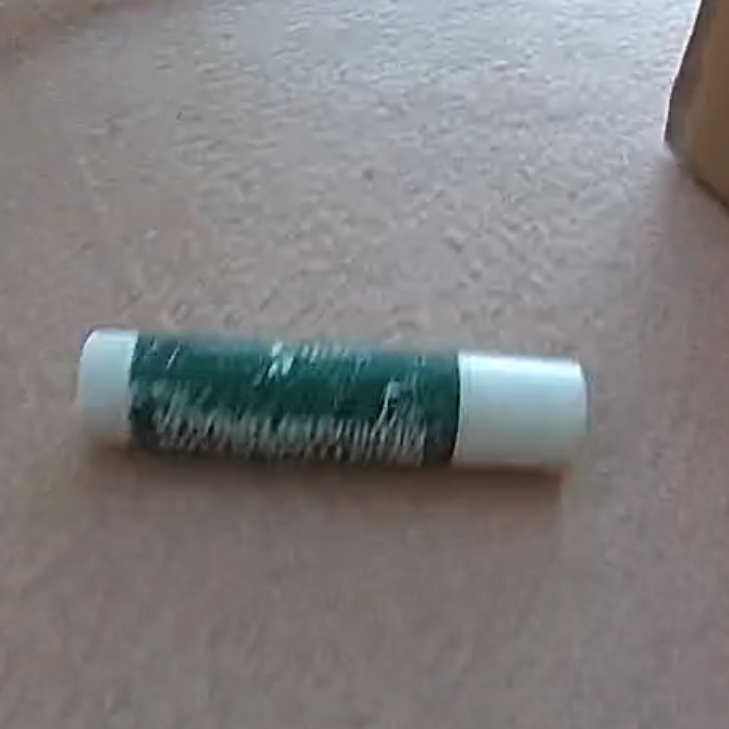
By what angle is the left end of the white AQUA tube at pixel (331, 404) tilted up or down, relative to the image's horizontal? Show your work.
Ends: left (76, 385); right (586, 426)
Result: Up by 5°

